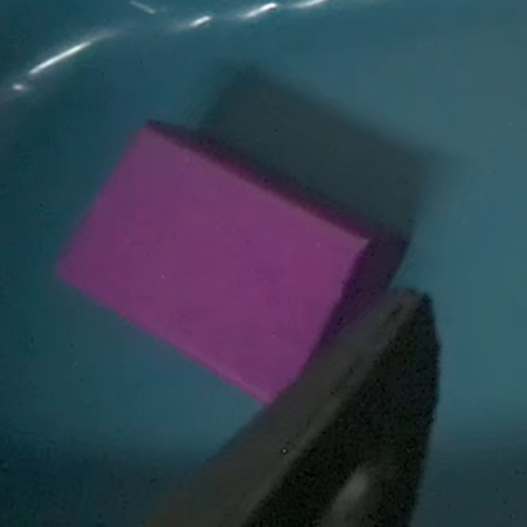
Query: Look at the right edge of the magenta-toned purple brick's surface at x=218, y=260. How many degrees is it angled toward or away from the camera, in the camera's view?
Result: 39 deg toward
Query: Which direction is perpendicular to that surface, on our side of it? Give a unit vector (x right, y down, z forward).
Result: x=-0.59, y=-0.06, z=-0.80
